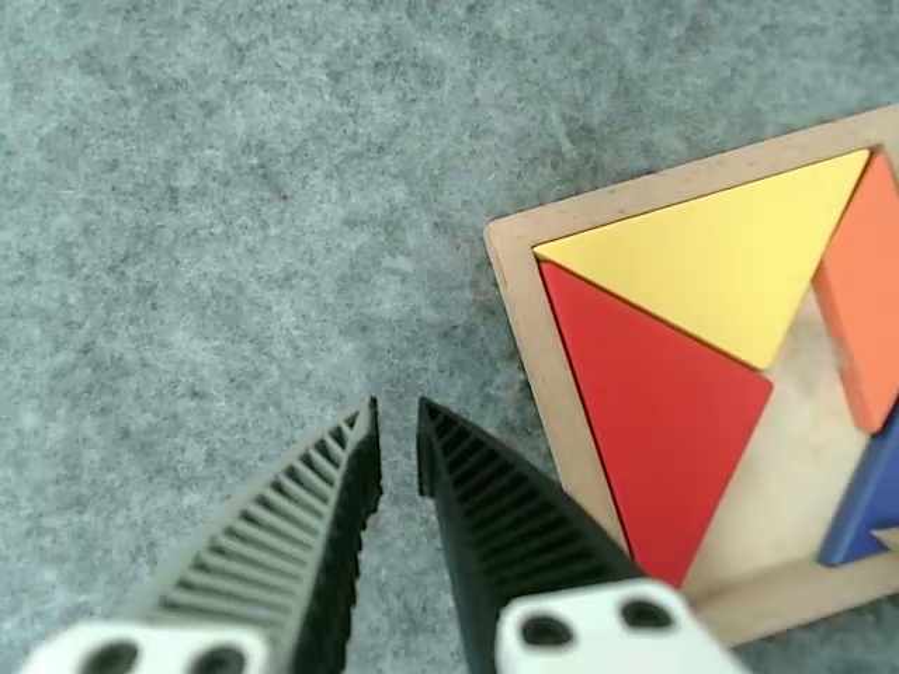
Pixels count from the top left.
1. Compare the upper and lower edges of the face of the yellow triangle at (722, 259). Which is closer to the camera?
Lower.
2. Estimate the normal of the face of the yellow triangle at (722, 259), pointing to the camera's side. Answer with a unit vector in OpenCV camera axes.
x=0.01, y=-0.14, z=-0.99
